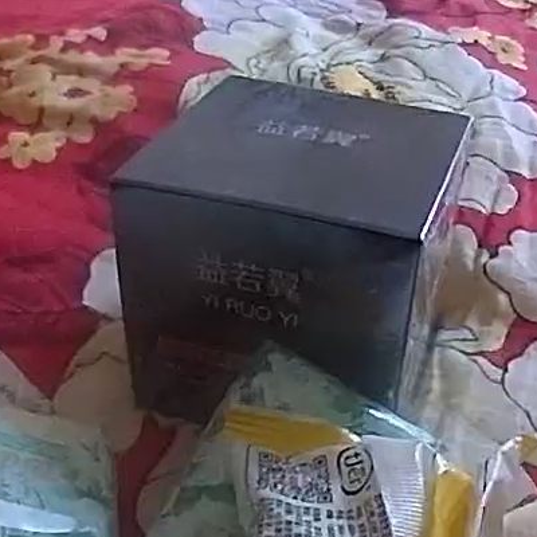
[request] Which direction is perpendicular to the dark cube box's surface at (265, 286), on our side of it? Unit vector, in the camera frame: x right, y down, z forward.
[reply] [-0.36, 0.50, -0.79]
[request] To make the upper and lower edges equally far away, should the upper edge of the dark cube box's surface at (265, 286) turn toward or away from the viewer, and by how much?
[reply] Turn it away from the viewer by 33°.
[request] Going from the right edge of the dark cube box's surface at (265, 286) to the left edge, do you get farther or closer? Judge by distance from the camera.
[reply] Farther.
